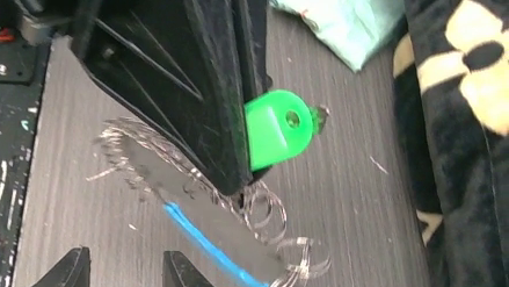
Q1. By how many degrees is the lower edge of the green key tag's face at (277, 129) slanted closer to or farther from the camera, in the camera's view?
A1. 19 degrees farther from the camera

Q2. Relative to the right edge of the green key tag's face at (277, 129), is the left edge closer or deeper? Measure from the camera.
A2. Deeper

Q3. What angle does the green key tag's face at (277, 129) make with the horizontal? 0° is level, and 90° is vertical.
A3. 68 degrees

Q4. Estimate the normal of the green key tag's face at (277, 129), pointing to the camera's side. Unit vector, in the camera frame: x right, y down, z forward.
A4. (-0.59, 0.30, -0.75)

